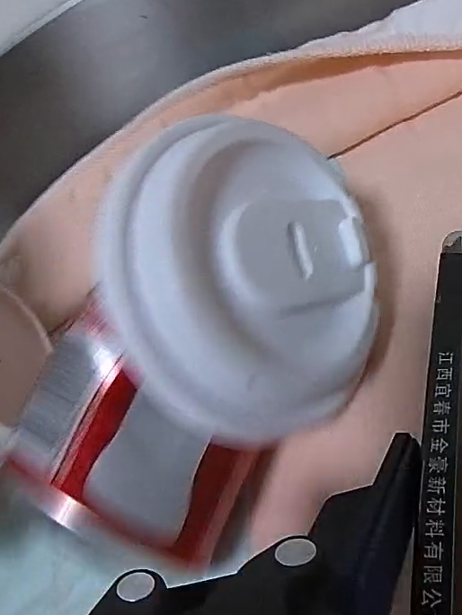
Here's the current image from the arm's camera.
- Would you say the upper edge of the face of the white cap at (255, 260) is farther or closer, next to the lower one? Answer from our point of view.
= farther
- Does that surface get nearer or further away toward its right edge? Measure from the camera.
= further away
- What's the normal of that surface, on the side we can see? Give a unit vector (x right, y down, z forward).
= (0.54, -0.23, -0.81)
